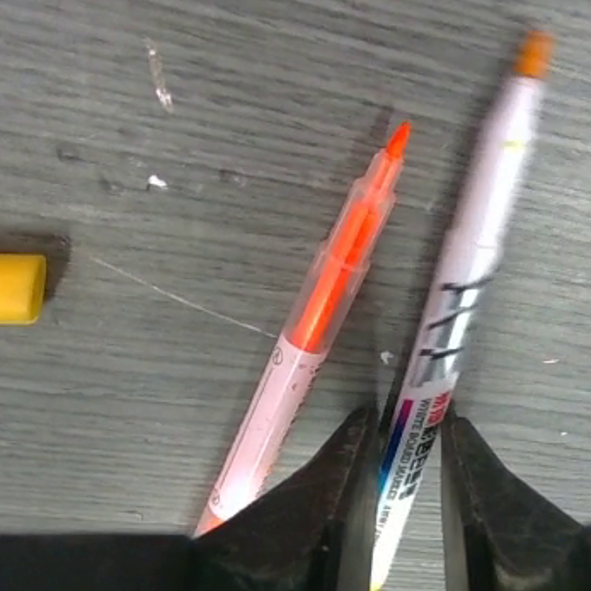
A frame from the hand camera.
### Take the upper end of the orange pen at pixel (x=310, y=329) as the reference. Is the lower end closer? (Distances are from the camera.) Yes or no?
no

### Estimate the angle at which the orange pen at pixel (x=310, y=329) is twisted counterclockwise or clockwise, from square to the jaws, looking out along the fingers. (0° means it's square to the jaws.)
27° clockwise

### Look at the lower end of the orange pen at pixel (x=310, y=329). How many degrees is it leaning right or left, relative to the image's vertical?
25° left

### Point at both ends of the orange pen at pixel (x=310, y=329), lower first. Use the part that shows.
(x=211, y=540) and (x=408, y=123)

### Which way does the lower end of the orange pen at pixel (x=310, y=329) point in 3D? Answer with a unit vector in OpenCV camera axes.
x=-0.37, y=0.82, z=0.44

